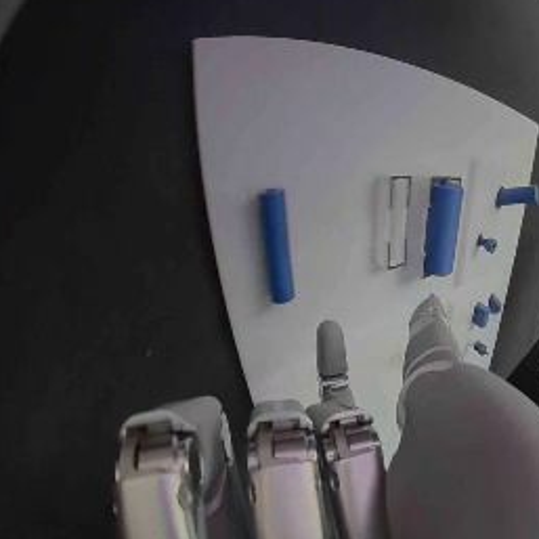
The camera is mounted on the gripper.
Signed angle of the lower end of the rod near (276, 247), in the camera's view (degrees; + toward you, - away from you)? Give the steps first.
Ends: lower (283, 303); upper (270, 189)
Axis, upper to lower (right, down, forward): x=0.17, y=0.92, z=0.35
Result: -18
